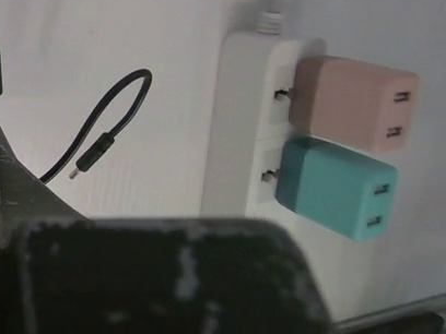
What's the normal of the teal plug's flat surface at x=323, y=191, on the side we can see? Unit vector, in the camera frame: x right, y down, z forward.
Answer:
x=-0.63, y=0.16, z=-0.76
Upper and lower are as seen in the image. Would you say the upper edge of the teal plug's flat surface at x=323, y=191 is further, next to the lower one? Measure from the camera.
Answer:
no
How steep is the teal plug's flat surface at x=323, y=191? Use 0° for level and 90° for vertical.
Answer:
88°
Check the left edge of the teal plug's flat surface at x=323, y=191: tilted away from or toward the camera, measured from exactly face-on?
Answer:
away
